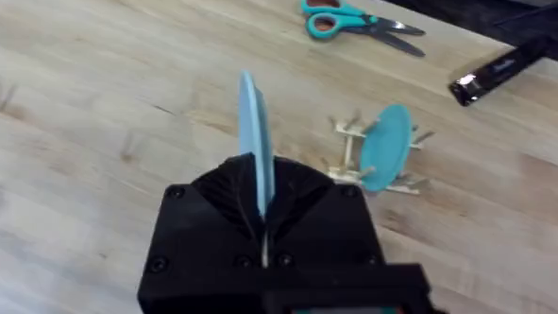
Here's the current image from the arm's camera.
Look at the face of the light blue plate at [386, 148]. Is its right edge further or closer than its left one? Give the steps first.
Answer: Normal (right, down, forward): x=-0.94, y=-0.27, z=-0.20
Result: Closer.
